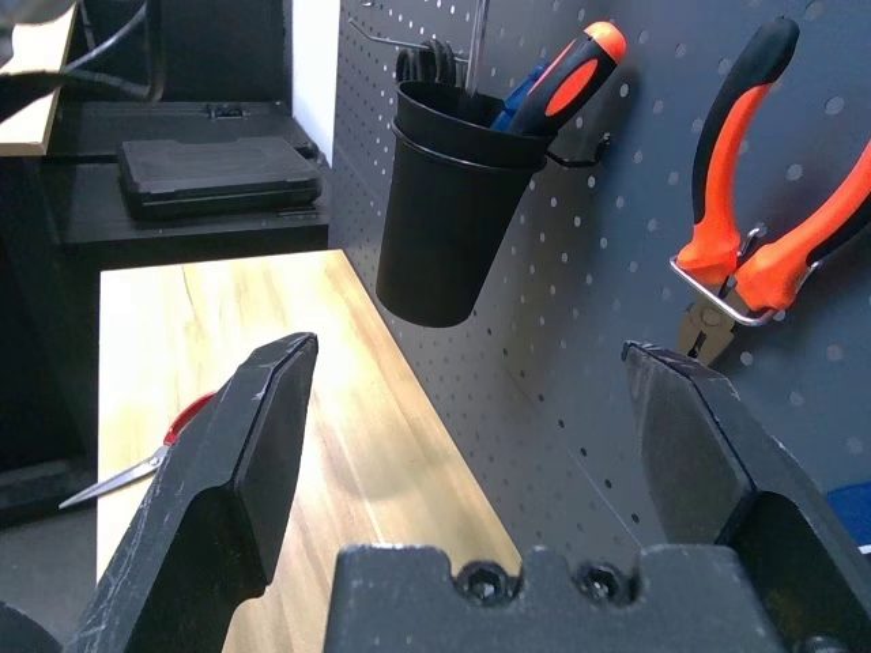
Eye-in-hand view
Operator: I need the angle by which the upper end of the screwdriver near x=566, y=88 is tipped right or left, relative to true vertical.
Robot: Right by 27°.
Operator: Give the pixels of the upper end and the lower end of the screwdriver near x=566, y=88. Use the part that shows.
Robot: x=617, y=29 and x=519, y=141
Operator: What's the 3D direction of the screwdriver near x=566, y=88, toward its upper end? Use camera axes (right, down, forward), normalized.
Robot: [0.63, -0.65, -0.43]
